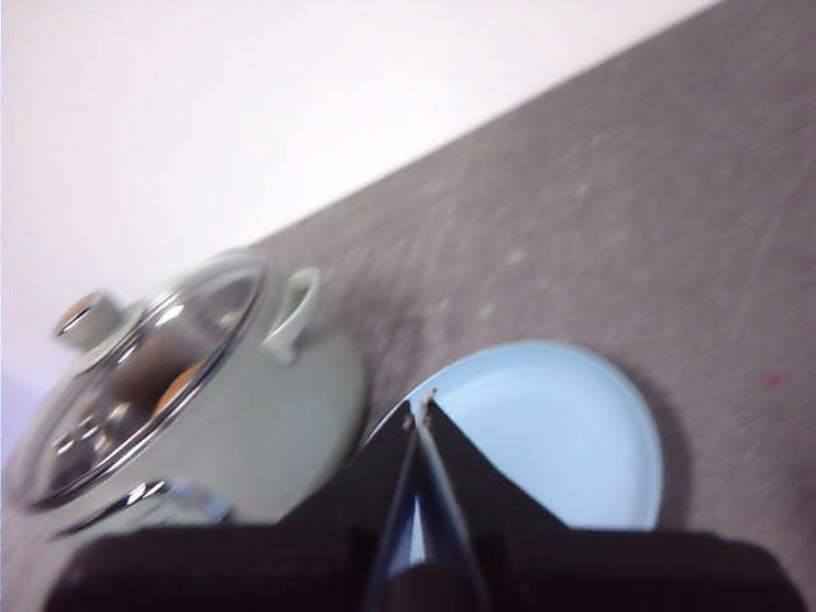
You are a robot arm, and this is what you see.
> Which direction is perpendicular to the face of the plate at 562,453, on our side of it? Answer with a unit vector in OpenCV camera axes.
[-0.58, -0.64, -0.51]
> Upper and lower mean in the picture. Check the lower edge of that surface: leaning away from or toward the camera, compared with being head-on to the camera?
toward
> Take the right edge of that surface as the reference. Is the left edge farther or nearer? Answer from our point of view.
farther
